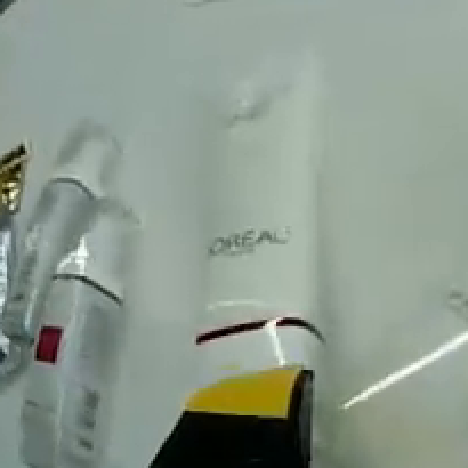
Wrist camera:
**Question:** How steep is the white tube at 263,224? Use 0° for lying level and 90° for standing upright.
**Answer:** 11°

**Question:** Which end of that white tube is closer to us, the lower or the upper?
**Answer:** the lower end

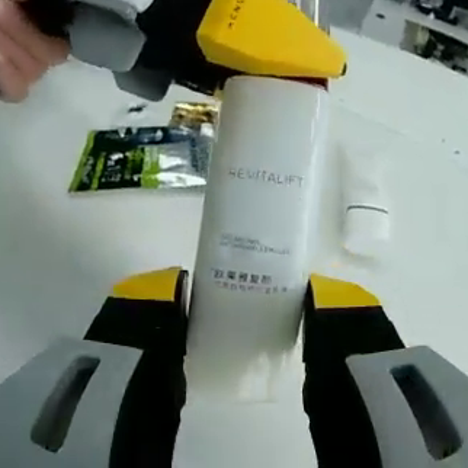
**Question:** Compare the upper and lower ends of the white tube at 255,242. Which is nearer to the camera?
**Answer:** the upper end

